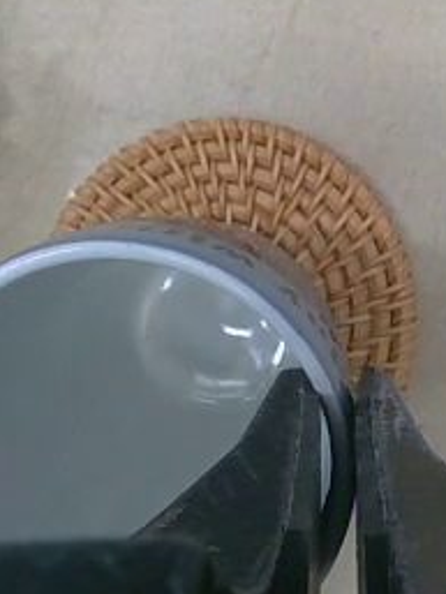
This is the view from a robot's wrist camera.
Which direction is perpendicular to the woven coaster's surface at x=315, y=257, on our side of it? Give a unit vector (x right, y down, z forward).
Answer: (-0.26, 0.05, -0.96)
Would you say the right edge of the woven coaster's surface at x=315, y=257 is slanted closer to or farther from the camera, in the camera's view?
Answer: closer
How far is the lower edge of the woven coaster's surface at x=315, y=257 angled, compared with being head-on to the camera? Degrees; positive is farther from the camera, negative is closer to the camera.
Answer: 0
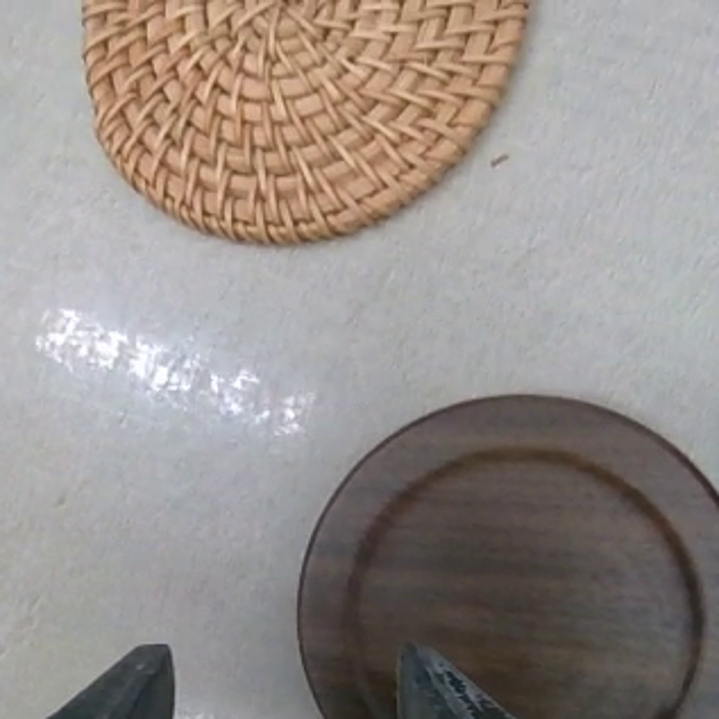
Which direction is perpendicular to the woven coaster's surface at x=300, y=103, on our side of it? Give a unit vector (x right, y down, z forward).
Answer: (-0.19, -0.16, -0.97)
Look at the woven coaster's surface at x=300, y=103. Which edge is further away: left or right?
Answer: left
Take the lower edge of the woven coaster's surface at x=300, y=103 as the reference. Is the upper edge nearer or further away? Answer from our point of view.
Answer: further away
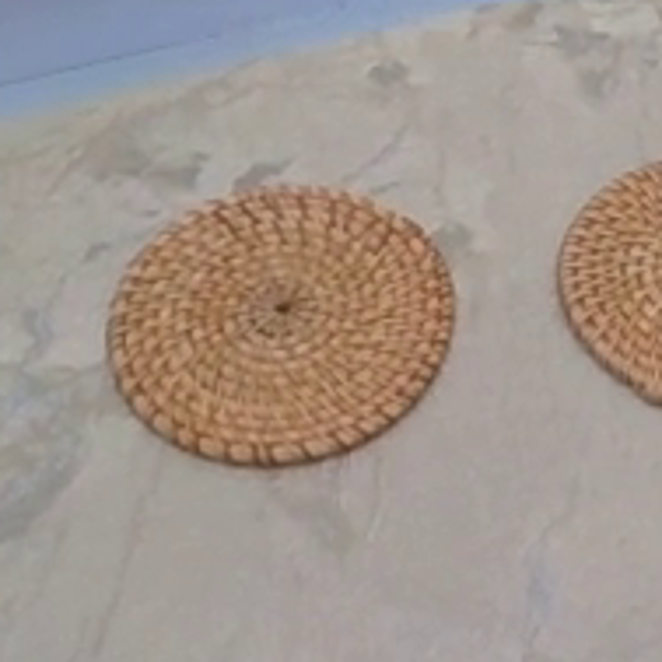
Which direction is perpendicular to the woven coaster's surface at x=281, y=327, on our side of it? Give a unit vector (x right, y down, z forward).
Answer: (-0.14, -0.63, -0.77)
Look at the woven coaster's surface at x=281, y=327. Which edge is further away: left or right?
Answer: left
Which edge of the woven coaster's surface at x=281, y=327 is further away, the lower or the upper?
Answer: upper
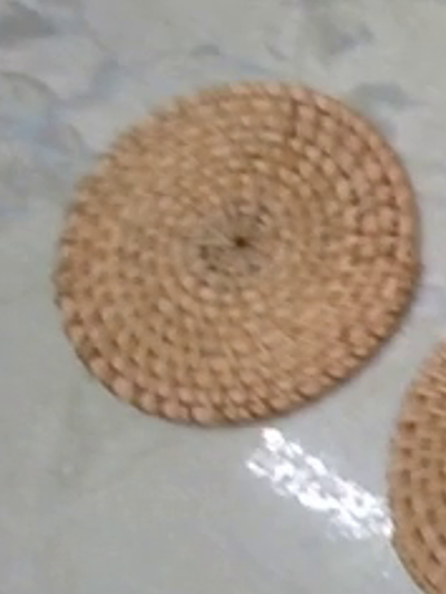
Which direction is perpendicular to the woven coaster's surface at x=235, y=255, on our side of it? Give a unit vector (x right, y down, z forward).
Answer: (-0.41, -0.39, -0.82)
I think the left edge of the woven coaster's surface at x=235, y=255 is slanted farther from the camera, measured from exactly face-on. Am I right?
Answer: yes
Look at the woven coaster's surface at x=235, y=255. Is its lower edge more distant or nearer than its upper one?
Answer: nearer
